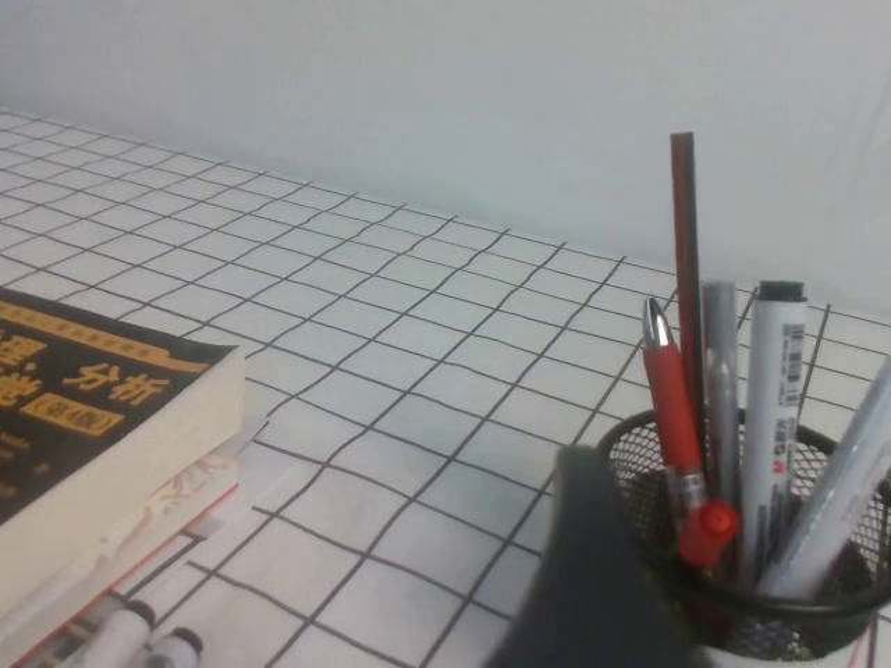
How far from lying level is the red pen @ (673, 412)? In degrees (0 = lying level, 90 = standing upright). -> 55 degrees
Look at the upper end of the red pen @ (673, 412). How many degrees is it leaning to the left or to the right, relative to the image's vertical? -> 11 degrees to the left
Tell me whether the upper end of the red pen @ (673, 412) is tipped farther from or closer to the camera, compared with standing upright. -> Farther from the camera
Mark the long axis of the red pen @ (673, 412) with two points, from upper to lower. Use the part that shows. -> (651, 298) and (697, 531)
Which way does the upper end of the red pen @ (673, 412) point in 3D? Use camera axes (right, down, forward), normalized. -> [-0.17, -0.98, 0.09]
